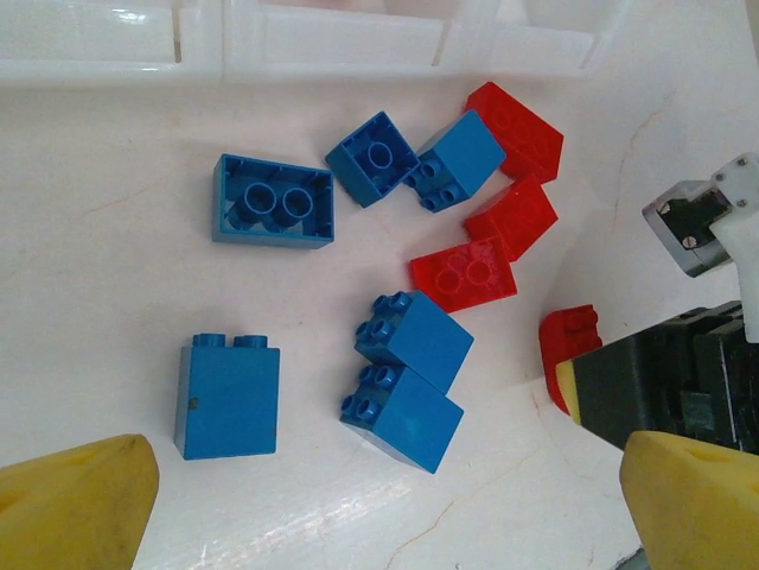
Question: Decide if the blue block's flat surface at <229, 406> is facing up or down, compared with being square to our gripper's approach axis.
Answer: up

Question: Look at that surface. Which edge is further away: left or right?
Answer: the right edge

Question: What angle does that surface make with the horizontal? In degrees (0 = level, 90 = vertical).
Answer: 1 deg

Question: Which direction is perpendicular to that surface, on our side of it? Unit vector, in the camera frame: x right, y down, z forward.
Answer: [0.48, -0.12, -0.87]

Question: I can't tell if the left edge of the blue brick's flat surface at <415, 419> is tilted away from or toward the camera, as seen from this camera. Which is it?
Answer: toward the camera

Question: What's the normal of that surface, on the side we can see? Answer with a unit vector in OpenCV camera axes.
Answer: [0.49, -0.11, -0.87]

